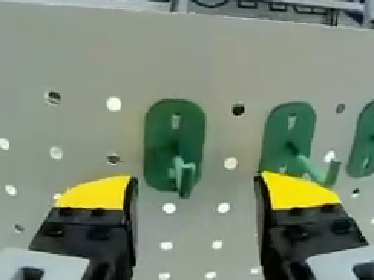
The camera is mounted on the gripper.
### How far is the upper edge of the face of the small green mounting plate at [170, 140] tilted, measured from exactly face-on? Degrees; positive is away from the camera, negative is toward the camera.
-24

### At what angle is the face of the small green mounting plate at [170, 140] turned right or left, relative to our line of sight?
3 degrees right

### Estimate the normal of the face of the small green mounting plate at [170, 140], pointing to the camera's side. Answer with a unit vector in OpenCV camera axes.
(0.10, 0.41, -0.91)

